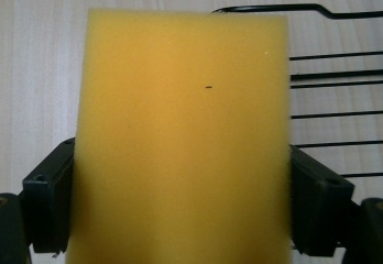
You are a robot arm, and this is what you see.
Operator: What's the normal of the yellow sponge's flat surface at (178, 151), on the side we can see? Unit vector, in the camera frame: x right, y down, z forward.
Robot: [0.19, -0.03, -0.98]
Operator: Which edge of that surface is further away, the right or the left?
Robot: the right edge
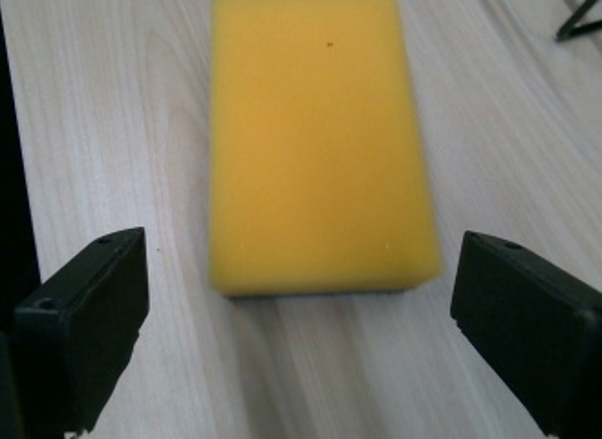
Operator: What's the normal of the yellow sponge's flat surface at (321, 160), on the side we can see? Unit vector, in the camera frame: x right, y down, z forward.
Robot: [0.05, -0.28, -0.96]
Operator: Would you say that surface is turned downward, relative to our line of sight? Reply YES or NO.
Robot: NO
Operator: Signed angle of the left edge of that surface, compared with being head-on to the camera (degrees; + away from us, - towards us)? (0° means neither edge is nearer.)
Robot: -6
